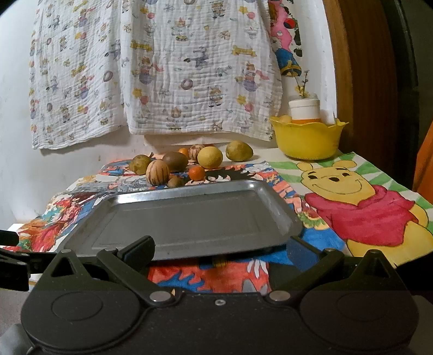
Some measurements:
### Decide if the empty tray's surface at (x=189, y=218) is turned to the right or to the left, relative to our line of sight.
To the left

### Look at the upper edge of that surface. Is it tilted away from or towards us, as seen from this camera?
Away from us

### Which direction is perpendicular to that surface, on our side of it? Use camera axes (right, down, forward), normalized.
(-0.10, -0.94, -0.33)

